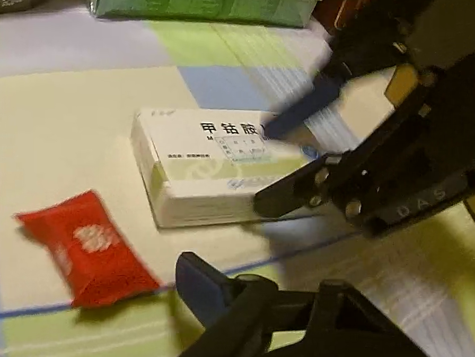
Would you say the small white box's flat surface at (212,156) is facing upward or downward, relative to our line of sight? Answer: Upward.
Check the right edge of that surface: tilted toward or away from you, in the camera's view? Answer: Away from me.
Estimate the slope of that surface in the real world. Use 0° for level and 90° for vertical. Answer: 1 degree.
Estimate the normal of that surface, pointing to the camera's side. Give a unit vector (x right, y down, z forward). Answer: (0.37, -0.63, -0.68)
